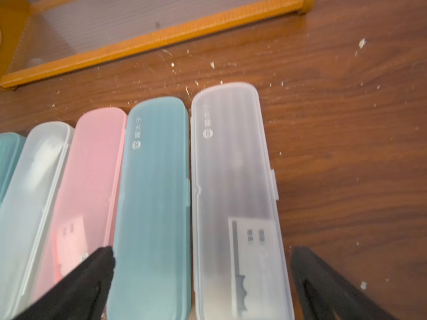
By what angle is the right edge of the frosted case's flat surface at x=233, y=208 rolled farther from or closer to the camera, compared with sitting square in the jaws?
15 deg closer
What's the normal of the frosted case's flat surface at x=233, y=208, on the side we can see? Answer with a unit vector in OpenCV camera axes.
(-0.16, -0.30, -0.94)
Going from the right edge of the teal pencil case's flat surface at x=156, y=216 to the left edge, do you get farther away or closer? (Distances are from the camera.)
Farther away
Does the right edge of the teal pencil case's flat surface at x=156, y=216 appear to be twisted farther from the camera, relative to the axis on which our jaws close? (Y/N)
N
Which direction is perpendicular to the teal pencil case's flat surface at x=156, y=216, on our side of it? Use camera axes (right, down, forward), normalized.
(-0.10, -0.34, -0.93)
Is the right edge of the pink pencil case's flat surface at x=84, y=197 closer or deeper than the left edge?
Closer
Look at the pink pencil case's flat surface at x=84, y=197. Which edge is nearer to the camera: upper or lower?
Lower
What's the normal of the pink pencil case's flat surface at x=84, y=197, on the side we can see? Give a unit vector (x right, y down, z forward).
(-0.12, -0.35, -0.93)
